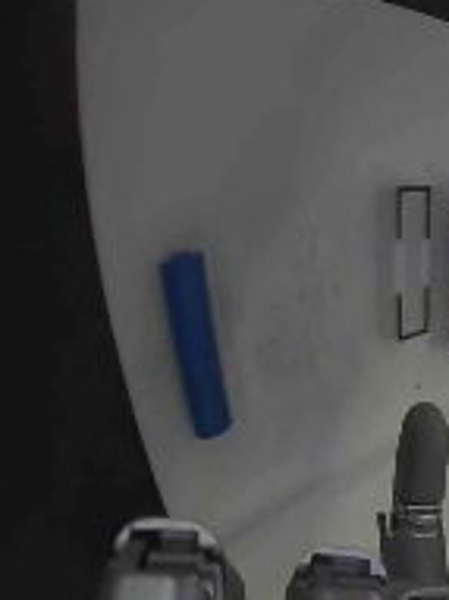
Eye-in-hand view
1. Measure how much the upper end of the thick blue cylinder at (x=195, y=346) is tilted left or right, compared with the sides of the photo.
11 deg left
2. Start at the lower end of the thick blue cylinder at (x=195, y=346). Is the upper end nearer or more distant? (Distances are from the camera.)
nearer
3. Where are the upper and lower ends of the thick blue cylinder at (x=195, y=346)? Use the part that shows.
(x=179, y=253) and (x=215, y=435)
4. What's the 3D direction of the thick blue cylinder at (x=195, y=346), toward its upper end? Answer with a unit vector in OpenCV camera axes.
x=-0.21, y=-0.96, z=-0.19
